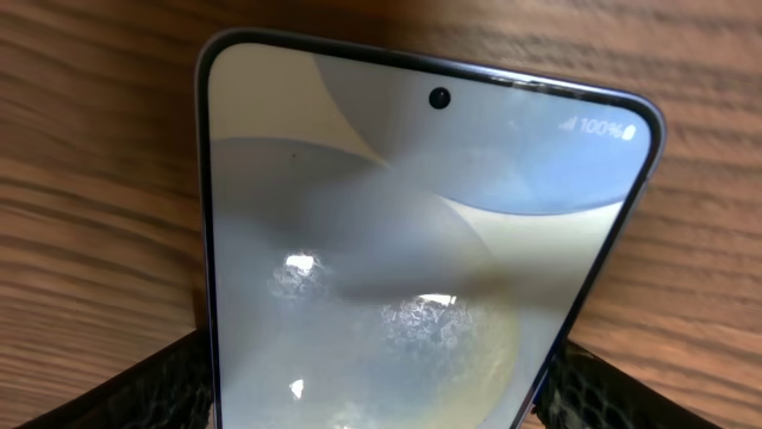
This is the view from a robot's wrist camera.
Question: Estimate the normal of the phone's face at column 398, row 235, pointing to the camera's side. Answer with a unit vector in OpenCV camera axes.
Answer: [-0.02, 0.41, -0.91]

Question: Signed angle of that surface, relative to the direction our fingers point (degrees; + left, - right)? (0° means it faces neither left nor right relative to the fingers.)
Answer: 1

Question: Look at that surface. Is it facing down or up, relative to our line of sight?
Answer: down

